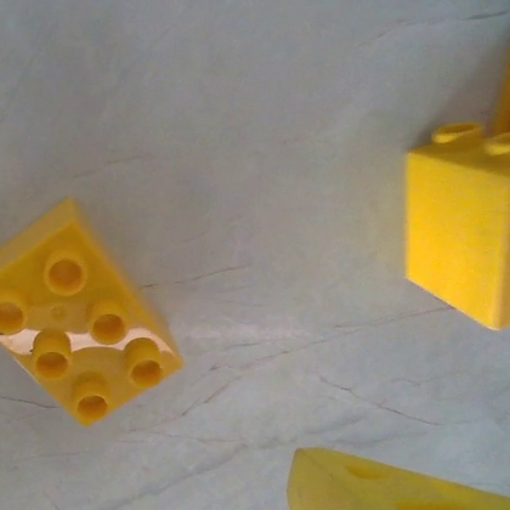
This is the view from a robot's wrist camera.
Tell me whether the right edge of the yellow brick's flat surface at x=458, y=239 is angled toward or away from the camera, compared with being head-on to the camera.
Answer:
toward
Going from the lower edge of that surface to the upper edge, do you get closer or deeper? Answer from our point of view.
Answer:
closer
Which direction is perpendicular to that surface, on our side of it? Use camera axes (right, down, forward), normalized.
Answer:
[-0.92, 0.30, -0.26]
